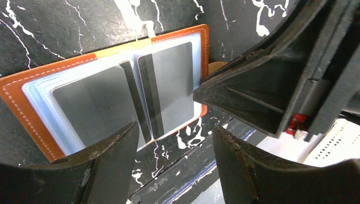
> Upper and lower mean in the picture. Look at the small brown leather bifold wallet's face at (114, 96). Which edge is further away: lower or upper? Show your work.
Normal (right, down, forward): (0.55, 0.41, -0.72)
Result: Lower
